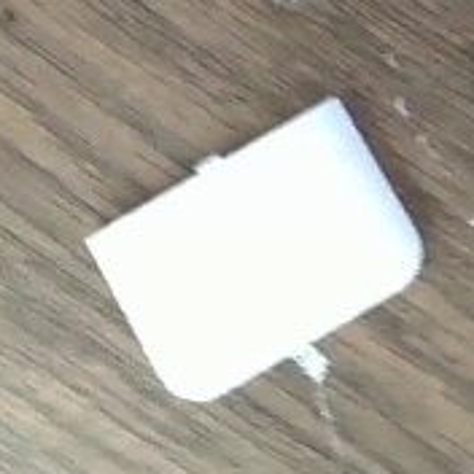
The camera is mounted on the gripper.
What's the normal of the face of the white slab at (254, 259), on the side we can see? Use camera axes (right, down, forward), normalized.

(-0.05, 0.13, -0.99)

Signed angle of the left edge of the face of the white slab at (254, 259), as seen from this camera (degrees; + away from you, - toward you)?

2

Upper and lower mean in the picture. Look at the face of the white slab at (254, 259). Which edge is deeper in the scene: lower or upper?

Lower.

